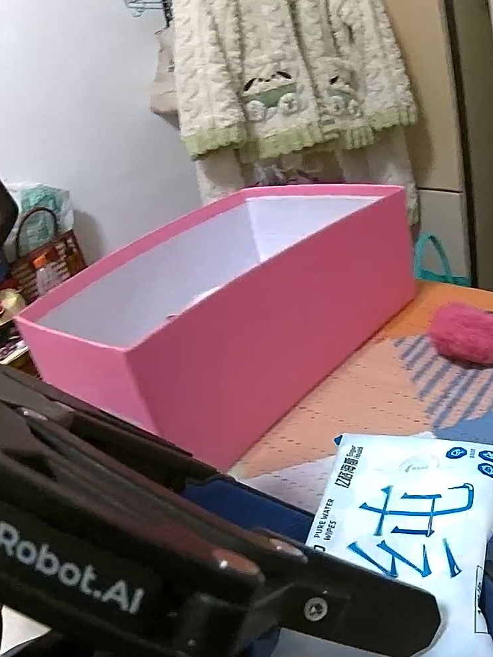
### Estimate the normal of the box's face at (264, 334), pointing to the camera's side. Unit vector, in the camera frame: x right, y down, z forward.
[0.68, 0.15, -0.72]

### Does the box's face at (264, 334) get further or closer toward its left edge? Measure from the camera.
closer

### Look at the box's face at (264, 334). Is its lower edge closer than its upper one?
no

